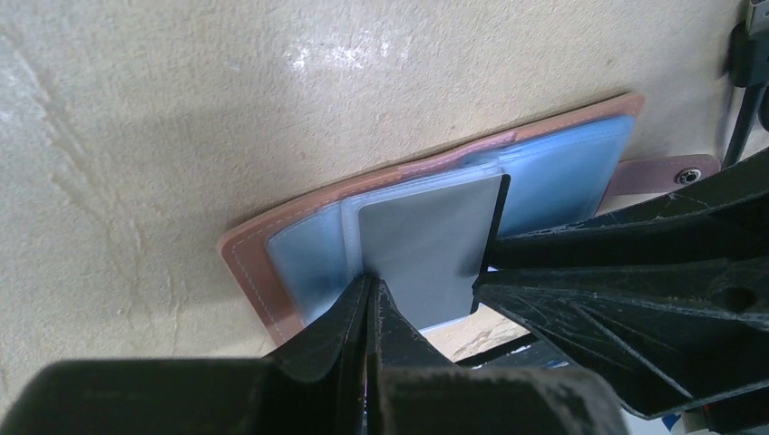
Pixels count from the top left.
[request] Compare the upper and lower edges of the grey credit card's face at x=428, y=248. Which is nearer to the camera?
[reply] Upper.
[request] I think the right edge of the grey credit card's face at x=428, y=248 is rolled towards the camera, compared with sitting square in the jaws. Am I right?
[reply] Nope.
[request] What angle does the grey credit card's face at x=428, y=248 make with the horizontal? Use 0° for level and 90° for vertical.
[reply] 5°.
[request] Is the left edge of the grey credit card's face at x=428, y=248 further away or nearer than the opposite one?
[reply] Nearer.
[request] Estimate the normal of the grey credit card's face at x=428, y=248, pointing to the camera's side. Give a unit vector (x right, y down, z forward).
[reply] (0.33, 0.63, -0.71)
